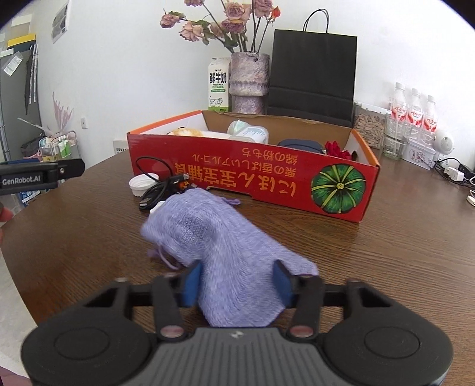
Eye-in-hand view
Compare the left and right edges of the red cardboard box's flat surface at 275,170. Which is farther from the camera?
Left
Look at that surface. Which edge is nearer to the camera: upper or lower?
Upper
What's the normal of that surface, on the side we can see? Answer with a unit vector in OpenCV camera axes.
[-0.35, 0.49, -0.80]
